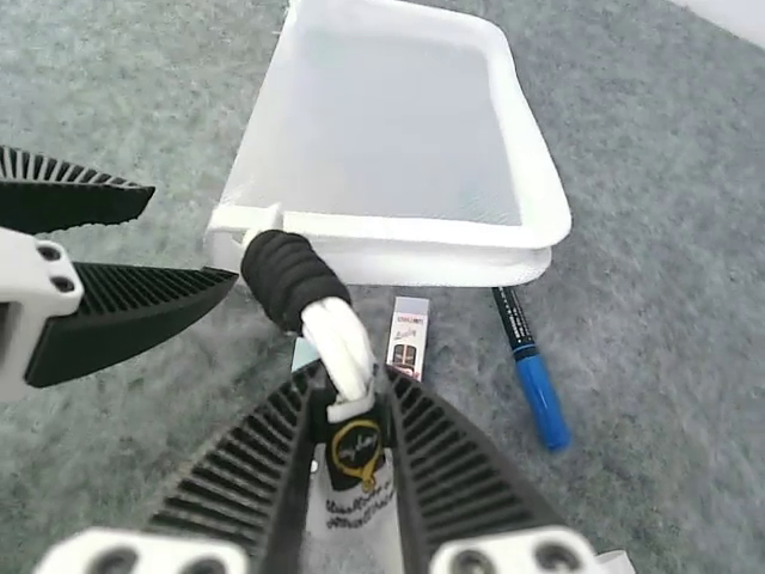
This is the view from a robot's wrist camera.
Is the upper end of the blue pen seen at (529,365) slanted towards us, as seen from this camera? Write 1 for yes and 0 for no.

0

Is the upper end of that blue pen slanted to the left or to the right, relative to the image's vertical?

Left.

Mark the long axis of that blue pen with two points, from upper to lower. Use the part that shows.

(501,285) and (559,450)

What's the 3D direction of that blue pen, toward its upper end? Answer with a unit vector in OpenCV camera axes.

[-0.22, -0.88, 0.42]

